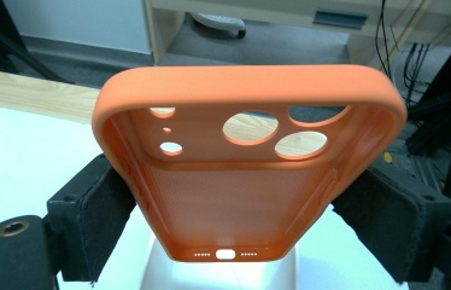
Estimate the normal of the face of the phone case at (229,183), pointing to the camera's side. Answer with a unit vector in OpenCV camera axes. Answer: [0.02, 0.77, -0.64]
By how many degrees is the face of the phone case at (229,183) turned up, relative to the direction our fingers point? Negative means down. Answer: -32
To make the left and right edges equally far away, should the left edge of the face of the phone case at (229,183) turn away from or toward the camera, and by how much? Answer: Turn it away from the camera by 3 degrees.
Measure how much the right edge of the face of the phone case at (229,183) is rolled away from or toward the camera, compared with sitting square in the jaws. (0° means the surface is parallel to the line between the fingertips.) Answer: Toward by 1 degree.
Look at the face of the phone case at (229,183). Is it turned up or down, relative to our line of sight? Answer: Down.
